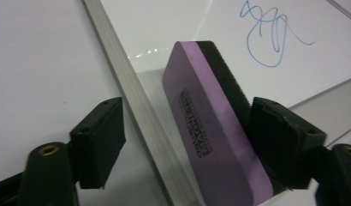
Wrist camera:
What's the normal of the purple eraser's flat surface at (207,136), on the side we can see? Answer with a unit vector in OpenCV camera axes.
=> [-0.88, 0.11, -0.46]
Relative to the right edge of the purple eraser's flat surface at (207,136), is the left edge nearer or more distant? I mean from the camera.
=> More distant
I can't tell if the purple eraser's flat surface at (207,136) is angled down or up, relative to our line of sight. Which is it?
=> Down
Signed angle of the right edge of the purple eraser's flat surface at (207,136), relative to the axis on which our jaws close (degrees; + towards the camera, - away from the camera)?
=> 63
